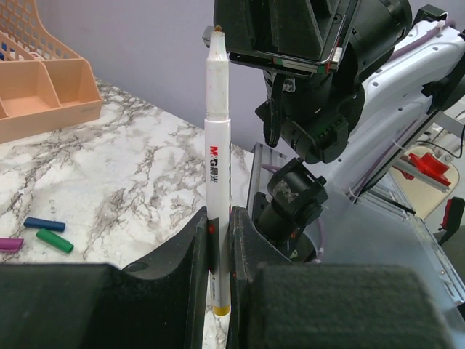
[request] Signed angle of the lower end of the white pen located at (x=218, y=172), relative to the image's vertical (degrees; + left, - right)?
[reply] -1
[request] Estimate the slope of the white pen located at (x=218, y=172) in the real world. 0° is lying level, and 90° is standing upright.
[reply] 61°.
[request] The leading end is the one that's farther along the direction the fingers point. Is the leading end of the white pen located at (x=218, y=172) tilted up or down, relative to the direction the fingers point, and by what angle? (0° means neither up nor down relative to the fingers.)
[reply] 61° up.
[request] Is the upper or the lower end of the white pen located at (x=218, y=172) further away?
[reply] Lower.
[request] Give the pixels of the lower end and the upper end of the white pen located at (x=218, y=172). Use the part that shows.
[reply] (x=219, y=315) and (x=216, y=26)
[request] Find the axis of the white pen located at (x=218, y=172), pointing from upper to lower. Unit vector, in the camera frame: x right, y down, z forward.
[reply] x=-0.01, y=0.94, z=0.34
